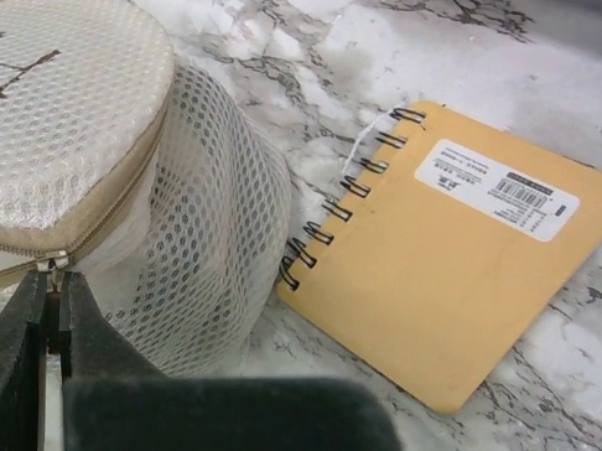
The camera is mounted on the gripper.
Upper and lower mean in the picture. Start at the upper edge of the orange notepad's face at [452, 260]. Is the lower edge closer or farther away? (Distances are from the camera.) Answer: Closer
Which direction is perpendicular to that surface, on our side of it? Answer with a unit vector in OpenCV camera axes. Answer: x=-0.18, y=-0.19, z=-0.96
